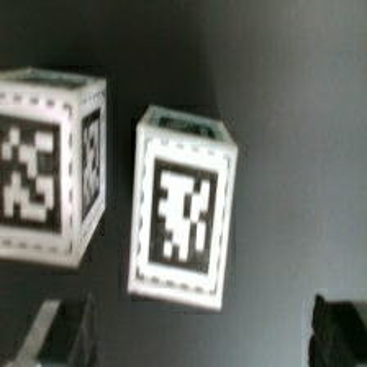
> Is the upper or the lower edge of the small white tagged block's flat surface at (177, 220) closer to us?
The upper edge.
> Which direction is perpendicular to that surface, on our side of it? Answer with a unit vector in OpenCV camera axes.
(0.01, 0.25, -0.97)
